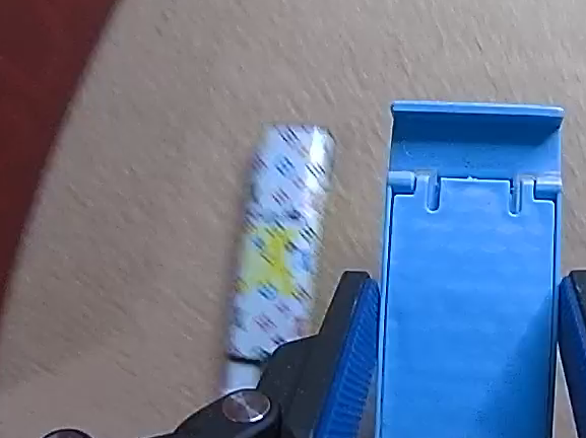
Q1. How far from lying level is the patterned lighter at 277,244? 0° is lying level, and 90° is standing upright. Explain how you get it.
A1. Ends: upper 297,121; lower 263,366
Axis, lower to upper (right, down, forward): x=0.14, y=-0.97, z=0.21
Up: x=-0.31, y=-0.24, z=-0.92
Result: 0°

